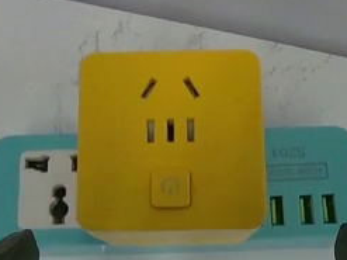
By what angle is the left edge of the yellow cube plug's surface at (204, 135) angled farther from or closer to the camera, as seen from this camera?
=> 0°.
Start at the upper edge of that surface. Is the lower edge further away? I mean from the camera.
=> No.
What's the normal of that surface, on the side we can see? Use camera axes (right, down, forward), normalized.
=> x=-0.05, y=-0.28, z=-0.96
